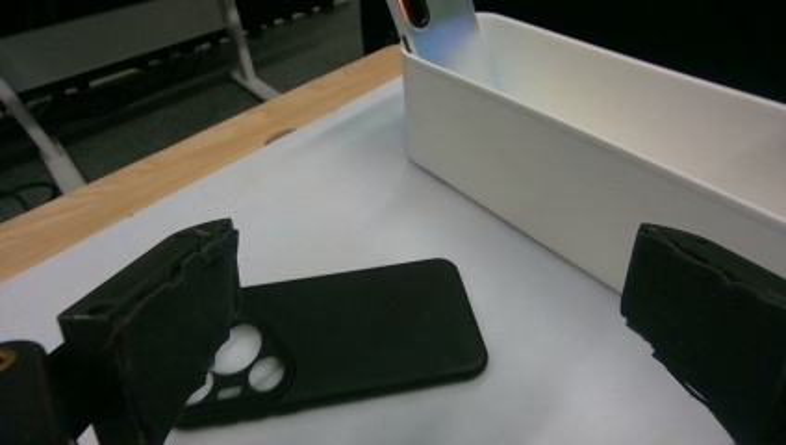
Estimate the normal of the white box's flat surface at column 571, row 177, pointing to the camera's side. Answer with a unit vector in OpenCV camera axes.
[-0.73, 0.54, -0.42]

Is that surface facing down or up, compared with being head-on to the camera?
down

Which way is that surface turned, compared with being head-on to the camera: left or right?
left

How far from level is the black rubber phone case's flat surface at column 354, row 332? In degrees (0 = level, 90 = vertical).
1 degree

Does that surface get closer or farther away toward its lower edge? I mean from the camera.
closer

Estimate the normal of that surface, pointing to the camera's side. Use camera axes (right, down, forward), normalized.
[0.00, -0.69, -0.73]

